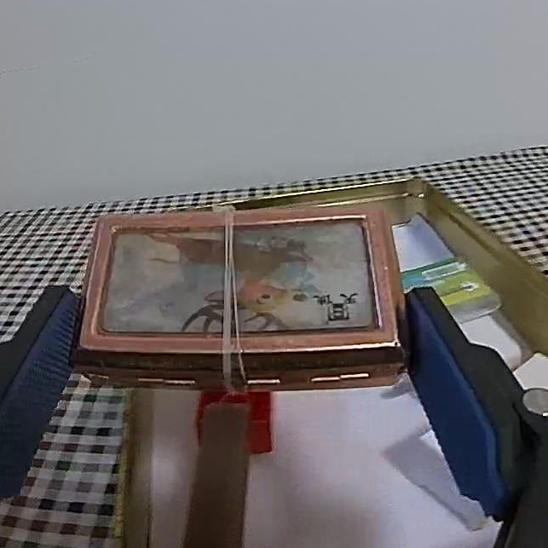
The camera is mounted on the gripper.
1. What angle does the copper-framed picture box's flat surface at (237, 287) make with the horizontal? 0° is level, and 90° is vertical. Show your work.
Normal (right, down, forward): [-0.06, -0.54, -0.84]
Up: [-0.08, -0.86, -0.51]
Result: 26 degrees
